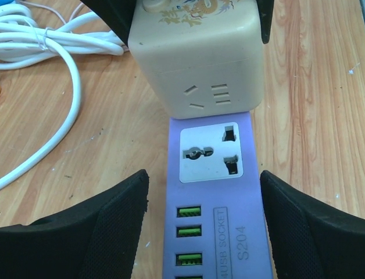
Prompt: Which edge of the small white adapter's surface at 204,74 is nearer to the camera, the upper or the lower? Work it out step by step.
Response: Normal (right, down, forward): x=-0.03, y=0.87, z=-0.49
Result: Upper

